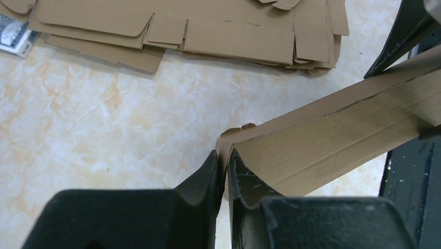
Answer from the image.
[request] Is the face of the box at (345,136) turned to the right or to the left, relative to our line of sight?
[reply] right
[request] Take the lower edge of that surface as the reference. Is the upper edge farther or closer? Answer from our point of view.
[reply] closer
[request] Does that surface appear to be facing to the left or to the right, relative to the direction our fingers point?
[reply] right
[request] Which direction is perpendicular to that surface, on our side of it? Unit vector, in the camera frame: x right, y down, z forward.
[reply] [0.20, 0.31, -0.93]
